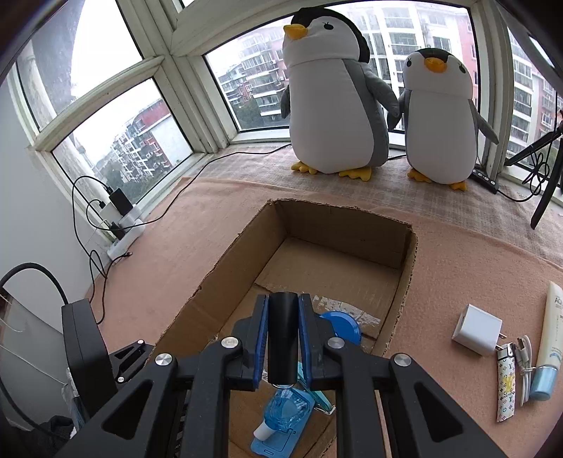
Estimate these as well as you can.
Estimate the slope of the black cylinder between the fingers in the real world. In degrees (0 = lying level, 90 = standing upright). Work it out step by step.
Ends: lower <283, 385>; upper <283, 292>
Axis, upper to lower (right, down, forward): x=0.00, y=0.95, z=-0.32
Up: x=-0.30, y=-0.67, z=-0.68
Result: 25°
